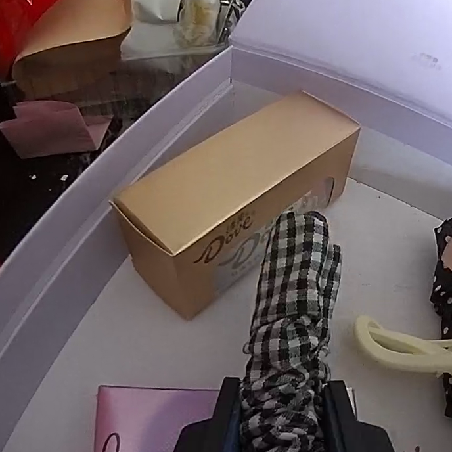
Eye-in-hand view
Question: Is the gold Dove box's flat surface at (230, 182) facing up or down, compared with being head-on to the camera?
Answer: up

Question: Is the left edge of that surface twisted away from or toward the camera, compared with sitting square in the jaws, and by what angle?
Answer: toward by 6°

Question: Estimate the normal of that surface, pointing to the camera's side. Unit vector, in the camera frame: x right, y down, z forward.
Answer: [0.01, -0.60, -0.80]

